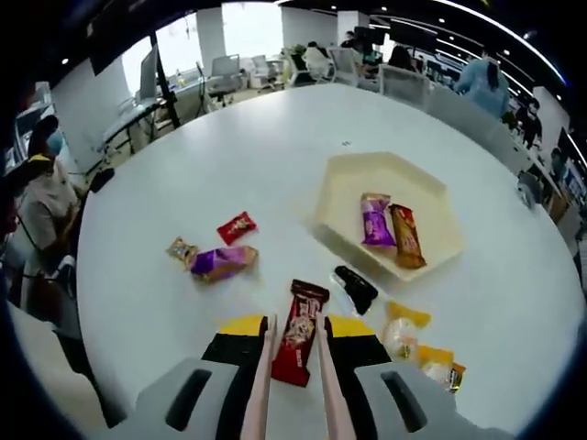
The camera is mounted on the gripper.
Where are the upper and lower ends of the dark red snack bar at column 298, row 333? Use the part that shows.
column 311, row 282 and column 284, row 382
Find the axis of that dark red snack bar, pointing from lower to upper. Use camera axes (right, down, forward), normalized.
x=0.25, y=-0.76, z=0.60
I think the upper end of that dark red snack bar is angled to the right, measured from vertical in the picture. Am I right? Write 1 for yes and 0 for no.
1
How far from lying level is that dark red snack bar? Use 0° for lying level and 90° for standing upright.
0 degrees
